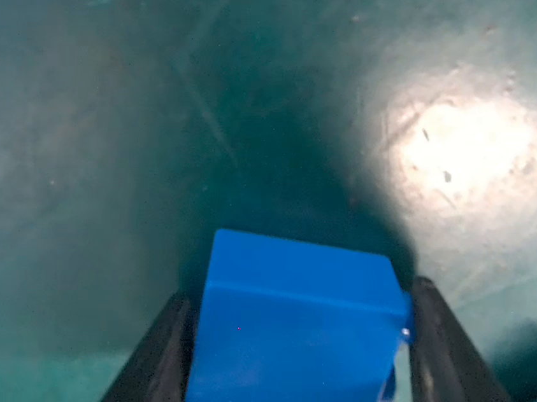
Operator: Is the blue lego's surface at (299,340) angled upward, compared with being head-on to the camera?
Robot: No
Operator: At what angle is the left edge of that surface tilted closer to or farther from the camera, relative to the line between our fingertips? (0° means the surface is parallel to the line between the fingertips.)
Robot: Closer by 2°
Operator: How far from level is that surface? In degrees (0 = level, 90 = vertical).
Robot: 5°
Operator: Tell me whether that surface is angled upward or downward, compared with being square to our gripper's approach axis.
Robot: Up
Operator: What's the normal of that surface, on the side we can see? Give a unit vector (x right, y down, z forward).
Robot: x=0.00, y=0.50, z=-0.86
